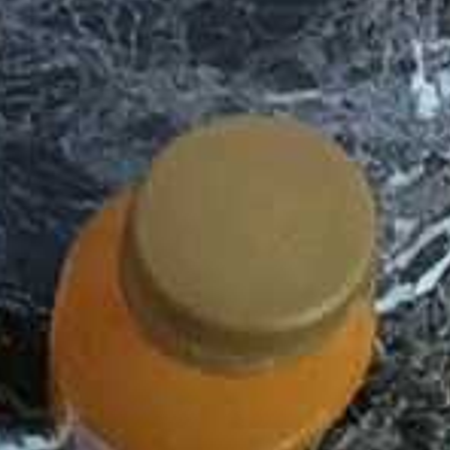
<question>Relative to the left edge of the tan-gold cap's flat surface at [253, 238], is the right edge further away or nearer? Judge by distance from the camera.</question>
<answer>further away</answer>
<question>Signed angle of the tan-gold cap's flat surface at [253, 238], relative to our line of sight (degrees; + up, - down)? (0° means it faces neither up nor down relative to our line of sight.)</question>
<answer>20</answer>
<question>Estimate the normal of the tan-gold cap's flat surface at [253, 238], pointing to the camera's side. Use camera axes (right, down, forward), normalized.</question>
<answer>x=0.13, y=-0.36, z=-0.93</answer>
